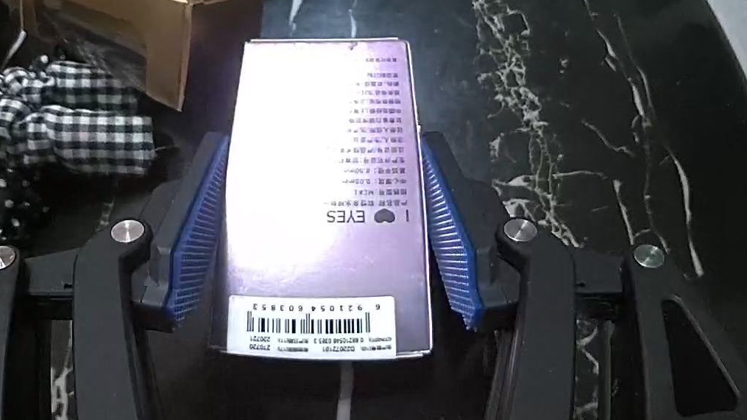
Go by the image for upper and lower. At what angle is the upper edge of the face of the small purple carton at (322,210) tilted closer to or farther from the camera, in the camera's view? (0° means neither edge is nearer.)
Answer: farther from the camera by 17 degrees
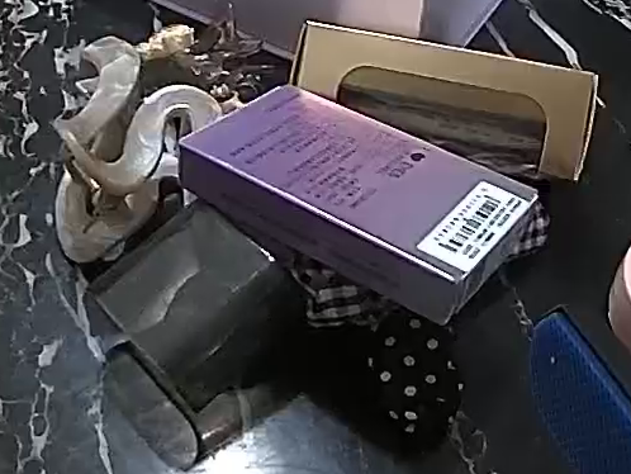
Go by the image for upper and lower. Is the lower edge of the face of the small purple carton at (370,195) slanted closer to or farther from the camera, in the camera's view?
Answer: closer to the camera
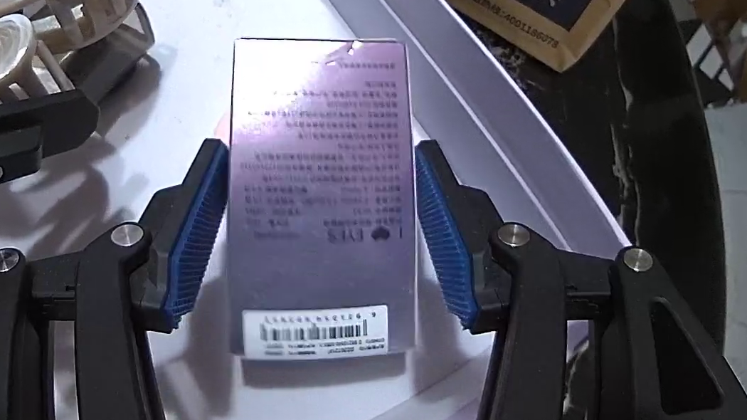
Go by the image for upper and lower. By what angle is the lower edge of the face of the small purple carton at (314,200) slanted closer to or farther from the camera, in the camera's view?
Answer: closer to the camera by 1 degree
